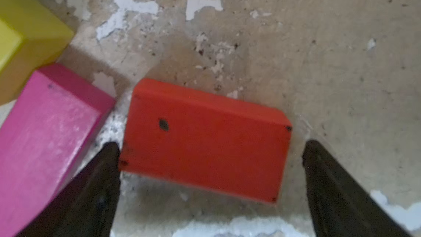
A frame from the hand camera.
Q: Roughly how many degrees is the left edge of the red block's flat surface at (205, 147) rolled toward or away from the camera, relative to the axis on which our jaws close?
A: 3° toward the camera
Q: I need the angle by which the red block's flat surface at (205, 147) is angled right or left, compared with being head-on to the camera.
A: 2° right
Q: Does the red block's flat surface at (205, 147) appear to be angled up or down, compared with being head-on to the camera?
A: down
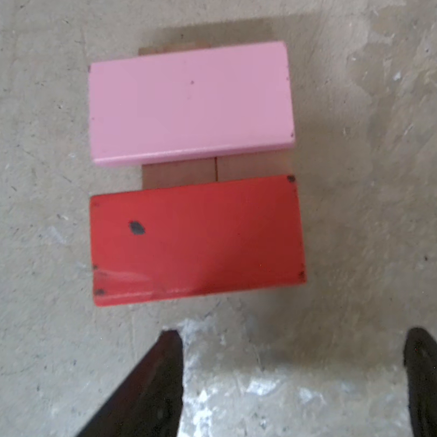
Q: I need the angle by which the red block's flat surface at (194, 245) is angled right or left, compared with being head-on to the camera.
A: 16° left
